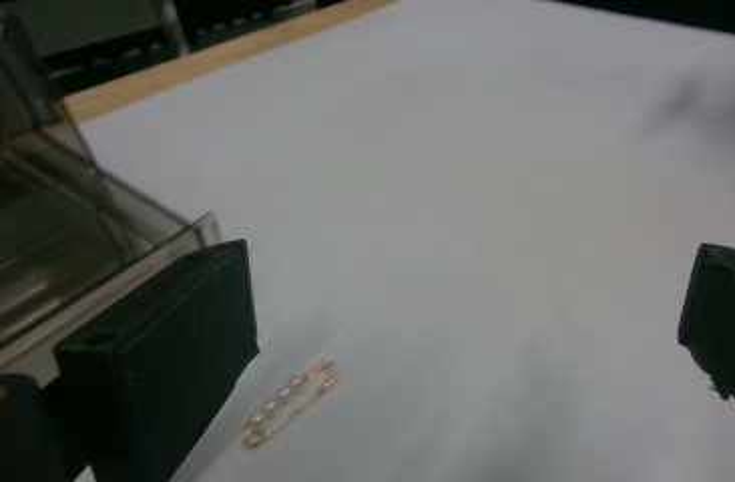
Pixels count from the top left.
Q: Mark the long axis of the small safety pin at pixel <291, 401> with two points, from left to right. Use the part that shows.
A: <242, 442> and <336, 365>
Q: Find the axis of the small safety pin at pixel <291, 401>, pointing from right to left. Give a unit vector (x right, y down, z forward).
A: (-0.74, 0.49, -0.46)
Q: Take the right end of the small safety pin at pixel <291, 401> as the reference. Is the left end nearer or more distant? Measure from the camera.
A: nearer
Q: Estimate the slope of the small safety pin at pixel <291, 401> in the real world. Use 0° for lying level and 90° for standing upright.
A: 0°
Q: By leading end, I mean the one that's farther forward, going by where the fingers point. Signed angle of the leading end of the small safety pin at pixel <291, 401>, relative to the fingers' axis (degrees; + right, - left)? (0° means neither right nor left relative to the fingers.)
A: 45
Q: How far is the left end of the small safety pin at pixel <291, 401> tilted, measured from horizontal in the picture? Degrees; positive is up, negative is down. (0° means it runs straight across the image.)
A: -39
